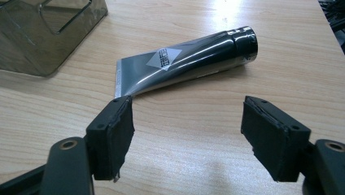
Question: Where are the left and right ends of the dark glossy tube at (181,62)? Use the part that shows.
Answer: (111,83) and (256,41)

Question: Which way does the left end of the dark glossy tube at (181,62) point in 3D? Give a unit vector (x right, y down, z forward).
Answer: (-0.96, 0.26, 0.08)

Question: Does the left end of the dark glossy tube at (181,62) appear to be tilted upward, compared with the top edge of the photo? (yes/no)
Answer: No

